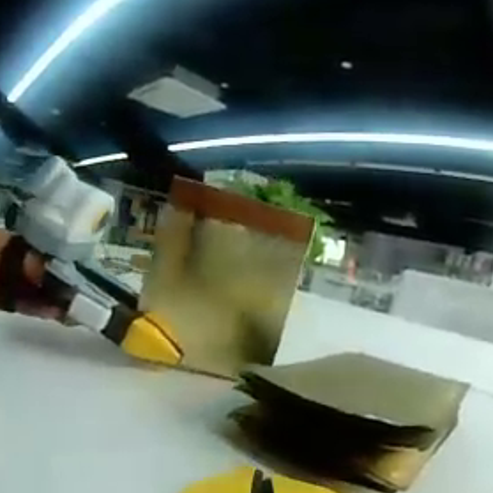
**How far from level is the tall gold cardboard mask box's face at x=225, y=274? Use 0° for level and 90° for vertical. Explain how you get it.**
Normal (right, down, forward): x=0.05, y=0.04, z=-1.00
Up: x=0.19, y=-0.98, z=0.01
Result: 87°

